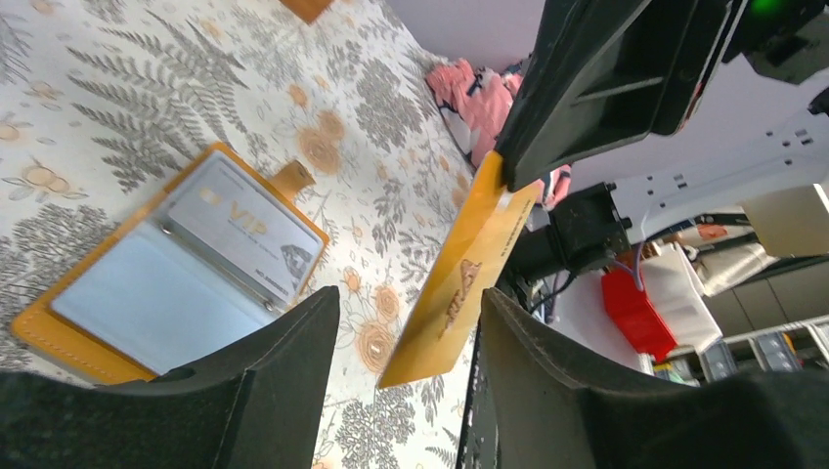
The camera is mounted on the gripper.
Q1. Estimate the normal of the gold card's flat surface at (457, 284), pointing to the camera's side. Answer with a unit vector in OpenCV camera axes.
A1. (0.70, 0.37, -0.62)

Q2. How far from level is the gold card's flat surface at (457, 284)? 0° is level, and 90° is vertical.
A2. 46°

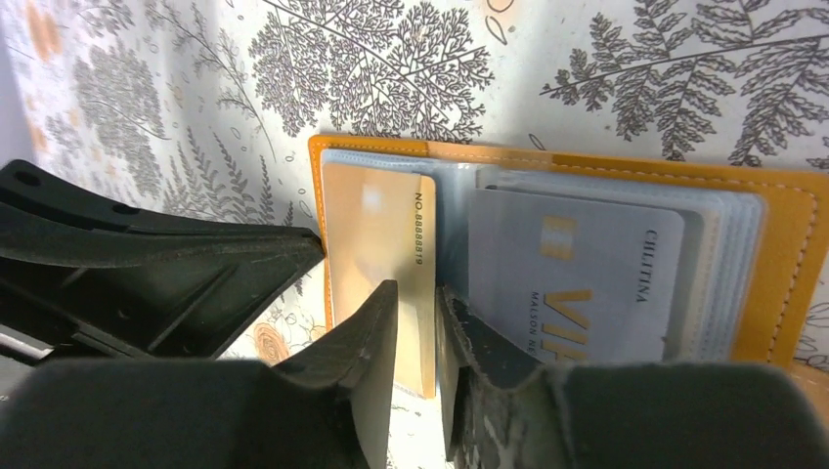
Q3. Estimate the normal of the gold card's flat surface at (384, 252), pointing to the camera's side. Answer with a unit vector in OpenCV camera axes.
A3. (-0.61, 0.25, -0.75)

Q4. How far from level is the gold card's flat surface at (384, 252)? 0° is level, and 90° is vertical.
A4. 1°

